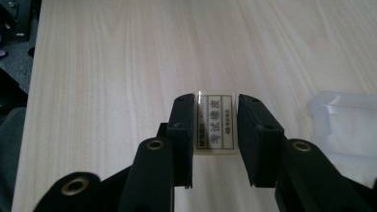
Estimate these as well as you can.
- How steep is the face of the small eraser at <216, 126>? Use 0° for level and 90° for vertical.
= 8°
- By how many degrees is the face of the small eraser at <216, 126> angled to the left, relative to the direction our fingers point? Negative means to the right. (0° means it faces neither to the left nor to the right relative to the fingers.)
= -1
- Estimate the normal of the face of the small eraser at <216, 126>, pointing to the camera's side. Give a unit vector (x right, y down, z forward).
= [-0.01, -0.23, -0.97]
